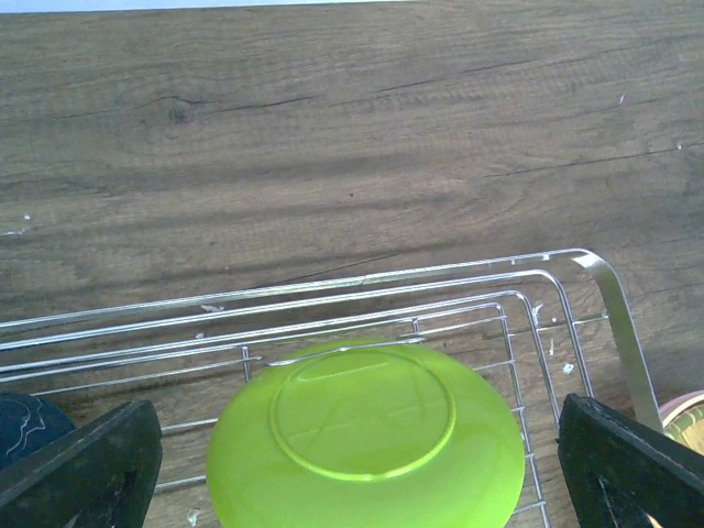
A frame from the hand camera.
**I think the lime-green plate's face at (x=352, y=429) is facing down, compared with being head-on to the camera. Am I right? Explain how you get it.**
Normal (right, down, forward): (-0.01, -0.88, -0.48)
Result: no

